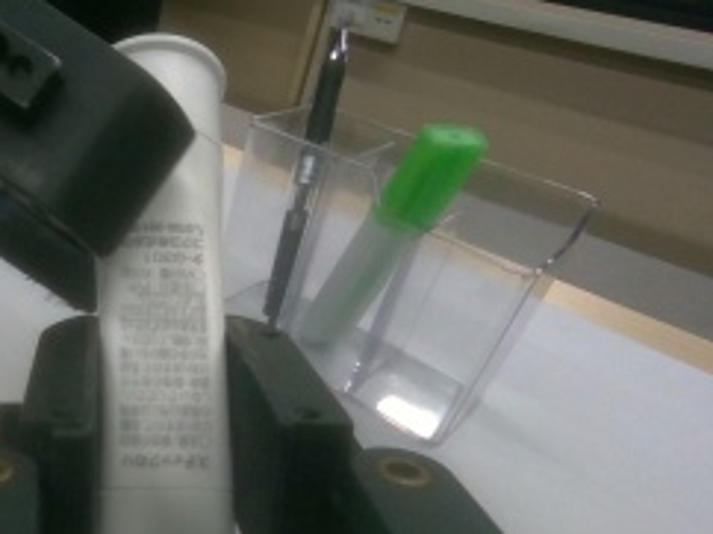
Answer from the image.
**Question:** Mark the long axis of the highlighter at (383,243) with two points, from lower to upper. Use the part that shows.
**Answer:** (312,348) and (464,125)

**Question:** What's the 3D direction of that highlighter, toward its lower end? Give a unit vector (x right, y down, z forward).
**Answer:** [-0.47, 0.76, 0.45]

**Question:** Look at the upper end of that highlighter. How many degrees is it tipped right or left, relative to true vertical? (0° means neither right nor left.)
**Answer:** 12 deg right

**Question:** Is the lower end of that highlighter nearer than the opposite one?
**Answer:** no

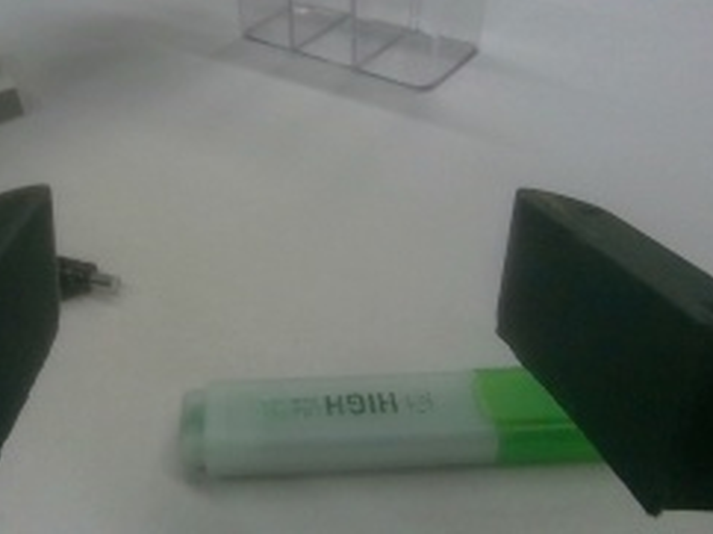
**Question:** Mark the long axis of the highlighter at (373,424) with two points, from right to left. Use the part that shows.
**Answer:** (588,414) and (180,432)

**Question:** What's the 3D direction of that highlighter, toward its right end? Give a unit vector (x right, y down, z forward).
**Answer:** [0.99, -0.07, 0.12]

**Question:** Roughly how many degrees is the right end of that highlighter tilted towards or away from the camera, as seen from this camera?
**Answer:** 8 deg away from the camera

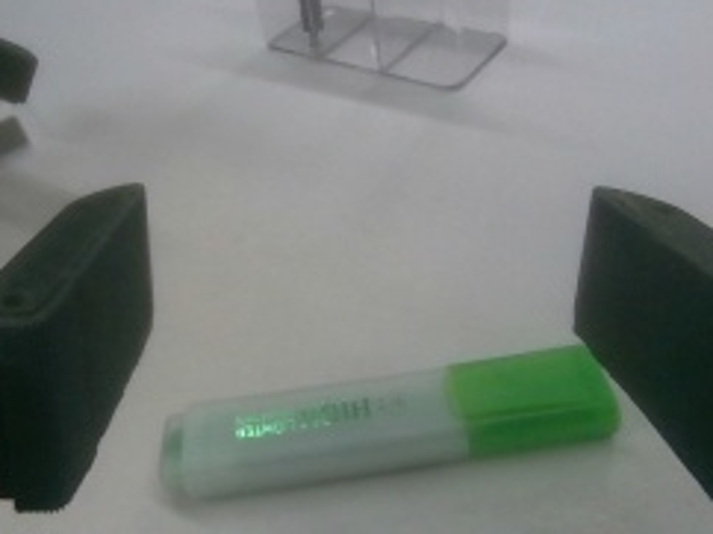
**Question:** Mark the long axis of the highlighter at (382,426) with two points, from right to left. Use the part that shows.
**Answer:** (611,386) and (159,464)

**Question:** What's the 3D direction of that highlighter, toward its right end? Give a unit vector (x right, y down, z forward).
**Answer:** [0.98, -0.18, 0.01]

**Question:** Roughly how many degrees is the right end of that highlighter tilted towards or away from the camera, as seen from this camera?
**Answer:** 0 deg

